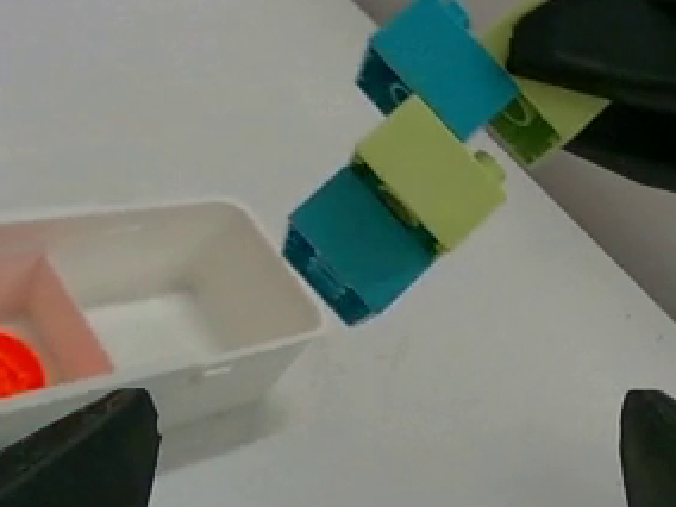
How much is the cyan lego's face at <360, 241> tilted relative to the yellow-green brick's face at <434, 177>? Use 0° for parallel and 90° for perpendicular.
3°
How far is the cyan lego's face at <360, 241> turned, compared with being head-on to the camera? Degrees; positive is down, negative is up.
-8
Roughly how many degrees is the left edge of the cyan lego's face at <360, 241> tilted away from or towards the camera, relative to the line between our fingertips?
towards the camera by 7°
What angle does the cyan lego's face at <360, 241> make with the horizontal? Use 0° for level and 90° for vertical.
48°
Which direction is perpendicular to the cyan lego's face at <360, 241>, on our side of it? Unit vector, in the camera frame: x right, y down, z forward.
x=0.01, y=-0.13, z=-0.99
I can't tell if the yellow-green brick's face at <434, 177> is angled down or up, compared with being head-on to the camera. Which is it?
up
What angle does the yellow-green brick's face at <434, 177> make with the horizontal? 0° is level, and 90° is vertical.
50°
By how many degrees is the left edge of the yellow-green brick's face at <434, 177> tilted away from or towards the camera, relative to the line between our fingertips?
towards the camera by 8°
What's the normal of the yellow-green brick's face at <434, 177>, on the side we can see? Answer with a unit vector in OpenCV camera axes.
x=0.03, y=-0.07, z=-1.00
